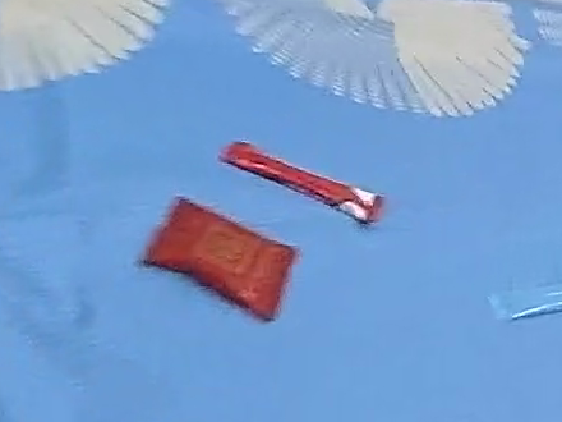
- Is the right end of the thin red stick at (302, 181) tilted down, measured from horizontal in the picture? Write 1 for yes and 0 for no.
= 1
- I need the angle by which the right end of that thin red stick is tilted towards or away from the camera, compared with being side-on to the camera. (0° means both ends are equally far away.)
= 5 degrees towards.
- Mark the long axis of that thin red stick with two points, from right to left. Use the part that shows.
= (382, 215) and (221, 147)
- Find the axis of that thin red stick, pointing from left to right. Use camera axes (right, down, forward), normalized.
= (0.92, 0.38, -0.10)
